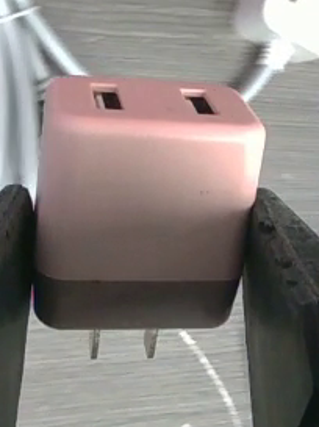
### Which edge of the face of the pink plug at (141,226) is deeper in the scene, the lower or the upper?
The lower edge.

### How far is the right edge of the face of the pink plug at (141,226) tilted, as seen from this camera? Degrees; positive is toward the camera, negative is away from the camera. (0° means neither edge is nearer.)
-8

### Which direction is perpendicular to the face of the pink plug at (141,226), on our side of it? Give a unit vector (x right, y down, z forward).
(0.15, 0.47, -0.87)

